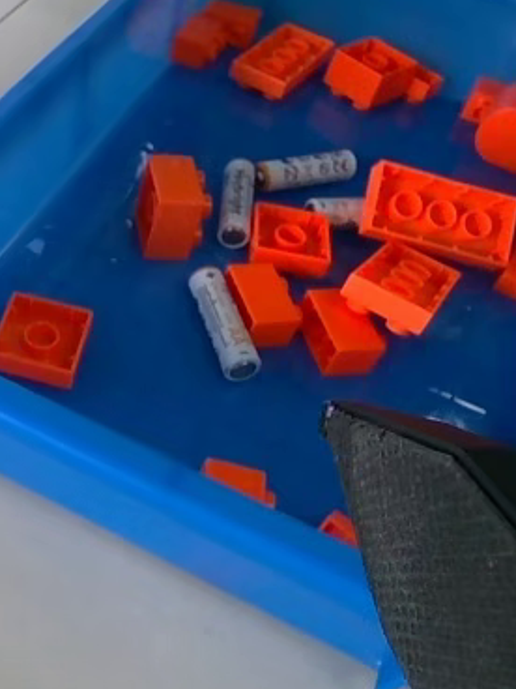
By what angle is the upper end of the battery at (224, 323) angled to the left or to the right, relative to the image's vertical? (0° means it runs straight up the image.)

Left by 23 degrees

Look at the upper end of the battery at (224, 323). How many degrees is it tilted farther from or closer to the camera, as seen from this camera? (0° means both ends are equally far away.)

Farther by 33 degrees

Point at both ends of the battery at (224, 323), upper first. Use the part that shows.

(201, 268) and (247, 379)

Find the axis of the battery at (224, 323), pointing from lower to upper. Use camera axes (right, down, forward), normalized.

(-0.33, -0.79, 0.51)

